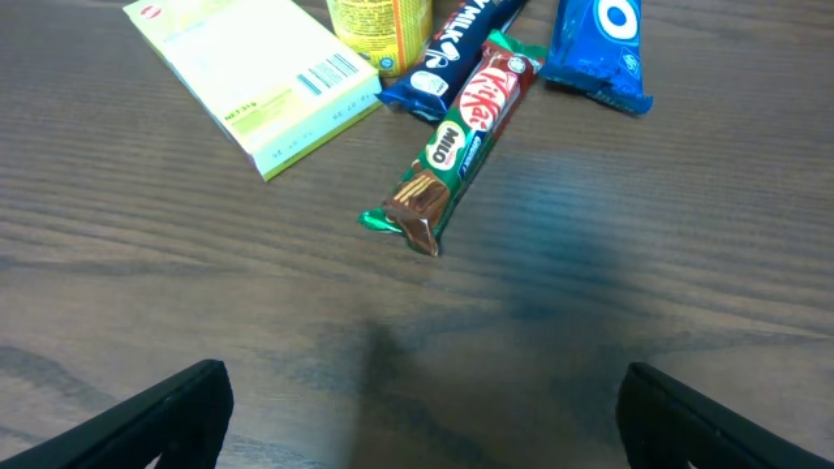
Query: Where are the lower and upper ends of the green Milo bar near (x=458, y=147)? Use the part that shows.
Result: (x=395, y=245) and (x=528, y=37)
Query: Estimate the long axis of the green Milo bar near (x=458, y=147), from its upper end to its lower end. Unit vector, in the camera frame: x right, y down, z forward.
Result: [-0.50, 0.80, -0.34]
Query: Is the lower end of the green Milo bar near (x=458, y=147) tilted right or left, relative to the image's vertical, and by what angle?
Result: left by 33°
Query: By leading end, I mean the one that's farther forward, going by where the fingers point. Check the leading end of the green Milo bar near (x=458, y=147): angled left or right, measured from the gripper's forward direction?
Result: right
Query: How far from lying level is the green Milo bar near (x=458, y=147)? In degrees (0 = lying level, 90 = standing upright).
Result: 2°
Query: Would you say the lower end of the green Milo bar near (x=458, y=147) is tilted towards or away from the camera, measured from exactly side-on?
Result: towards the camera
